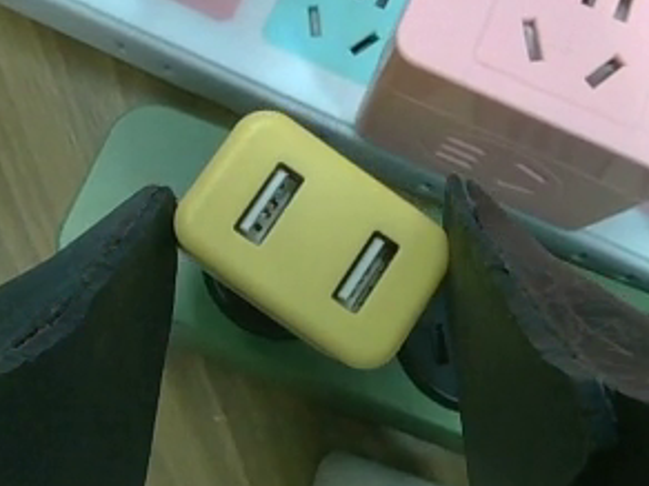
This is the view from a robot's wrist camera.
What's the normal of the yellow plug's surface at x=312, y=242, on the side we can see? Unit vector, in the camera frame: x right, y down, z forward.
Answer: (0.11, -0.02, -0.99)
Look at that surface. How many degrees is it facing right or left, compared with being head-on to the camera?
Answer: 6° right.
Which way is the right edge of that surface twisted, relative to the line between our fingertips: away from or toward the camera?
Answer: Away.
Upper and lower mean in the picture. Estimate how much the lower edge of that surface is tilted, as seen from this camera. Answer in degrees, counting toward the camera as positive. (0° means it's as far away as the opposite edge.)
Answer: 1
